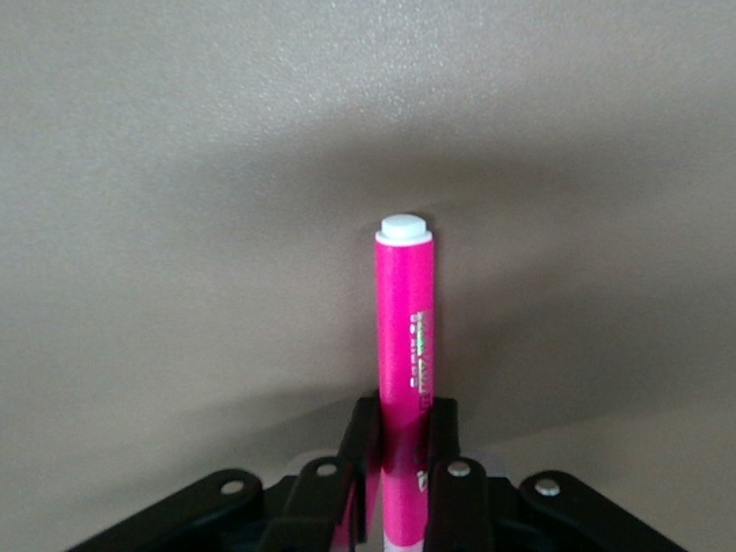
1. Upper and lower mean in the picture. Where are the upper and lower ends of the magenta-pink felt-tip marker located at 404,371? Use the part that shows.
404,214 and 403,551
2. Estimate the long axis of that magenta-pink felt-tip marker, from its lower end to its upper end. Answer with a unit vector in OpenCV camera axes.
(-0.02, -0.94, -0.35)
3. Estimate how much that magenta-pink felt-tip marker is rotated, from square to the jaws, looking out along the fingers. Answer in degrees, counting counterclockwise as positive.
-2
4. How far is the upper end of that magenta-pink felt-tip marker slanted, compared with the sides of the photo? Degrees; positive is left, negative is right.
0
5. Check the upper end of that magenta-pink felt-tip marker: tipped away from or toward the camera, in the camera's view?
Toward the camera
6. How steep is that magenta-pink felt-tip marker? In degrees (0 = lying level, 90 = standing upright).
1°
